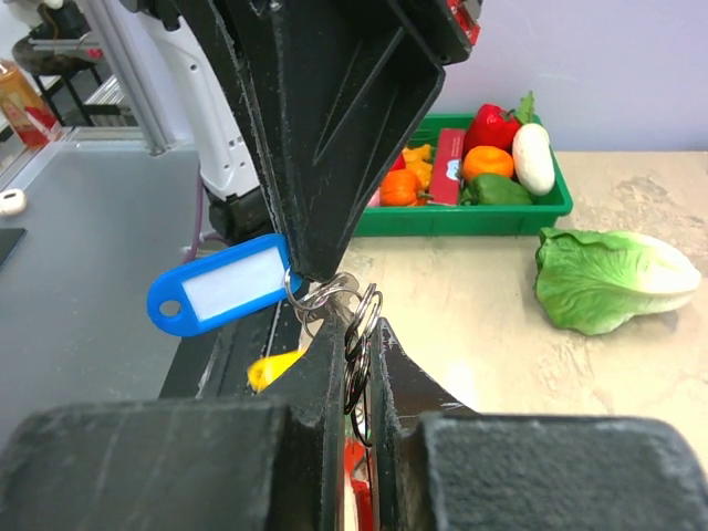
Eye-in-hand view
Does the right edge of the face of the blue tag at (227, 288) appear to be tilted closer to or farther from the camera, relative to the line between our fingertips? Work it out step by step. Normal (right, down, forward): x=0.40, y=0.31, z=-0.86
Line between the fingertips: x=1.00, y=0.00, z=-0.02
Result: farther
